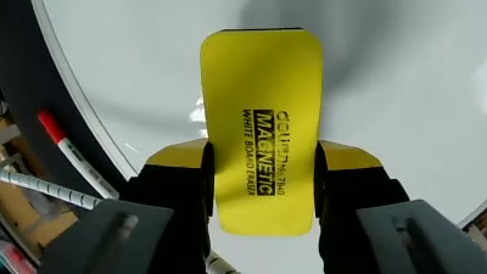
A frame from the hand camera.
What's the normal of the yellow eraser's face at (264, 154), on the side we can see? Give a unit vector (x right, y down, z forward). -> [-0.16, 0.44, -0.88]
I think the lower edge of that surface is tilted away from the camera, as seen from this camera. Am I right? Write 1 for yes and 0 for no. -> 1
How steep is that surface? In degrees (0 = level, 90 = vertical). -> 1 degree
